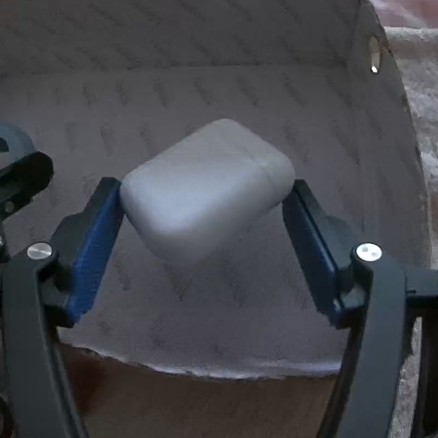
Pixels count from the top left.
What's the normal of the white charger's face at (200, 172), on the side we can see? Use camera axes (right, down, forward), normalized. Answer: (-0.12, -0.56, -0.82)
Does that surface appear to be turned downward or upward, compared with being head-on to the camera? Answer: up
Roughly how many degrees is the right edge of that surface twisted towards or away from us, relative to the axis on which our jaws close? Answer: 9° towards
